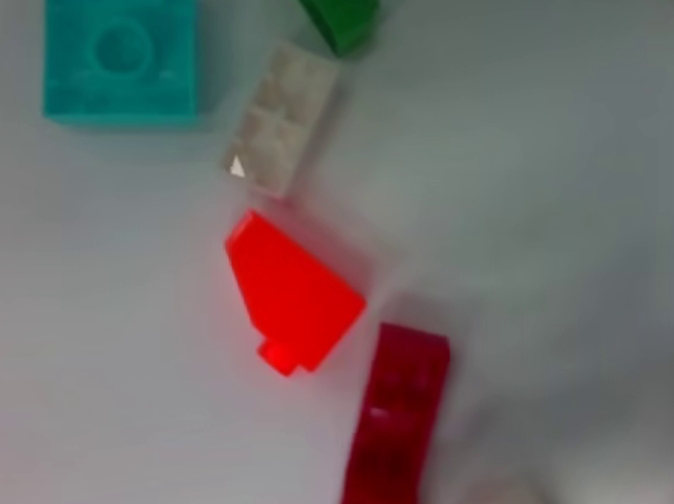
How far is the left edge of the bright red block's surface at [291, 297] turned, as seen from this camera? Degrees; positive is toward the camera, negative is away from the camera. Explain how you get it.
Normal (right, down, forward): x=-0.01, y=-0.07, z=-1.00
Result: -3
